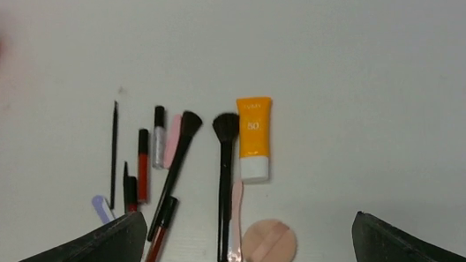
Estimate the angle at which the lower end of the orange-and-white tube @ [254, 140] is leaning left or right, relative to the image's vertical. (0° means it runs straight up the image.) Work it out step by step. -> Ends: lower [254, 183]; upper [254, 96]
Result: 1° right.
